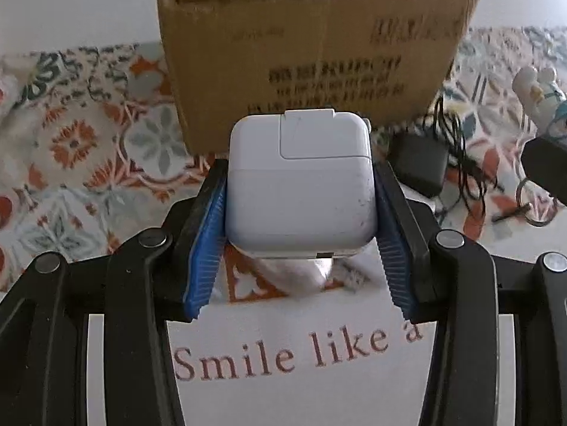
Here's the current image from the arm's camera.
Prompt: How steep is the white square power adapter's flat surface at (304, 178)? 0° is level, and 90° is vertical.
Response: 16°

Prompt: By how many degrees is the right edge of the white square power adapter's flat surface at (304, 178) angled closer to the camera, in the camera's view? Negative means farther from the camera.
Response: 1

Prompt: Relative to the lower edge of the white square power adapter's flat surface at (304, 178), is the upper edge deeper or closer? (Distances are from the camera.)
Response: deeper

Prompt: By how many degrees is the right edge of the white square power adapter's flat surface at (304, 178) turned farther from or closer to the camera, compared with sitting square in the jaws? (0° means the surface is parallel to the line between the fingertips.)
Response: 2° closer to the camera

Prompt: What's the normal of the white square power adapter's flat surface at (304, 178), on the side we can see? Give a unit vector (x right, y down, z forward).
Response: (-0.06, -0.18, -0.98)

